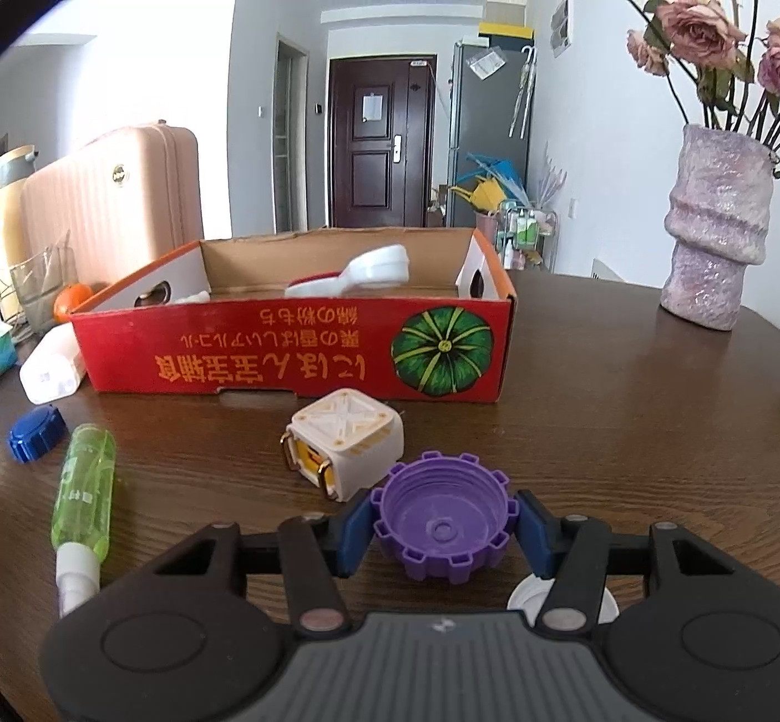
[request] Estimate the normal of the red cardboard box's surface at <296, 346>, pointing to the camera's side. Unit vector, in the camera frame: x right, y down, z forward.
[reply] [-0.09, 0.53, -0.85]
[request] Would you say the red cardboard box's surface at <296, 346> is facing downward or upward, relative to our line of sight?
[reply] Down
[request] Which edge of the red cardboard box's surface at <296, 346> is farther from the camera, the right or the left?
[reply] Left
